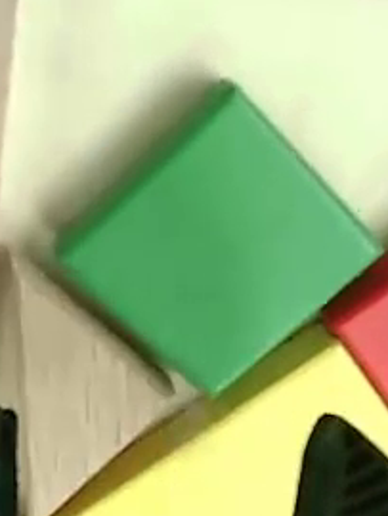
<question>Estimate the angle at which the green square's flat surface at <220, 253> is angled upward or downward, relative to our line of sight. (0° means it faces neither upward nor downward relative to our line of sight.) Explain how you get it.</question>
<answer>Normal (right, down, forward): [0.21, 0.35, -0.91]
Result: Down by 21°.</answer>
